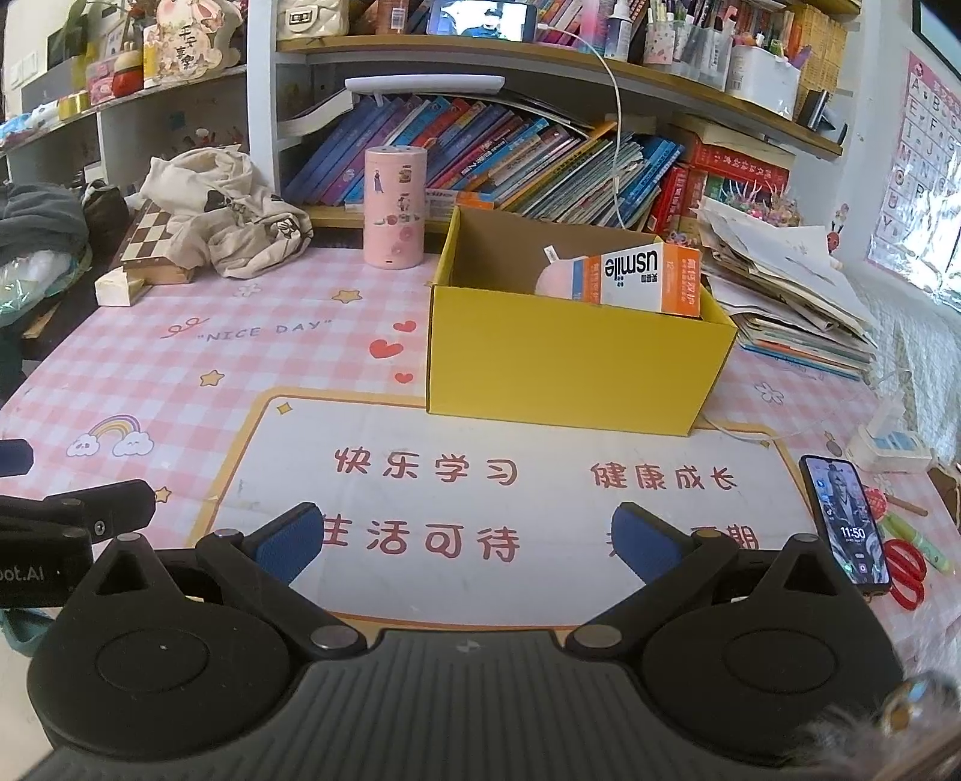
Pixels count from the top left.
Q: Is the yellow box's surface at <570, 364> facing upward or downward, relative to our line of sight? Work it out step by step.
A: Normal (right, down, forward): x=-0.03, y=0.63, z=-0.77
Result: Downward
